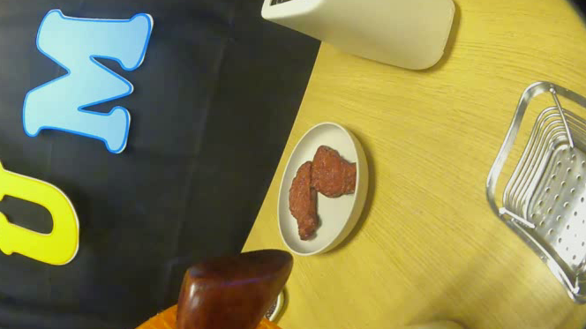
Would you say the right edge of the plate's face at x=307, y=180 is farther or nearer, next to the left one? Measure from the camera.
Nearer.

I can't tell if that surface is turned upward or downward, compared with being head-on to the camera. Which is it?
Up.

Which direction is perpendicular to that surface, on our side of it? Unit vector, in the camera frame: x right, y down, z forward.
x=-0.85, y=-0.21, z=-0.48

